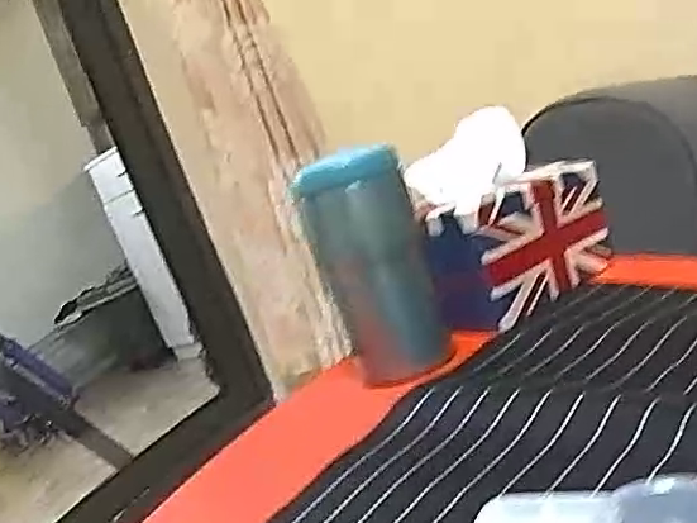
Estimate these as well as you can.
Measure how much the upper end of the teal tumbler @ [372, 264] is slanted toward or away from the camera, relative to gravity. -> 0 deg
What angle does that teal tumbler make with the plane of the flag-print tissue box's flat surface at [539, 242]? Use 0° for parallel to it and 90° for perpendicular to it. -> 0 deg
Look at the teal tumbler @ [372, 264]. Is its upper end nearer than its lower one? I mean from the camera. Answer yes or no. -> yes
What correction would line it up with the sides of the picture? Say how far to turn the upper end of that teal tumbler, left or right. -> turn it right by 18 deg
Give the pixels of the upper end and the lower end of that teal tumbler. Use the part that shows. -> [335, 153] and [410, 378]
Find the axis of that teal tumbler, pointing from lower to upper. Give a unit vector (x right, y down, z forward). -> [-0.32, -0.93, -0.19]
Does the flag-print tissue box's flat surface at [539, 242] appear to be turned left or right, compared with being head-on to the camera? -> right
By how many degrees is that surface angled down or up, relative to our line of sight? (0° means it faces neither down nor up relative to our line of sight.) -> up by 3 deg
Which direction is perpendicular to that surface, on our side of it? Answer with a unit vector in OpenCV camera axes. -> [0.68, -0.08, -0.73]
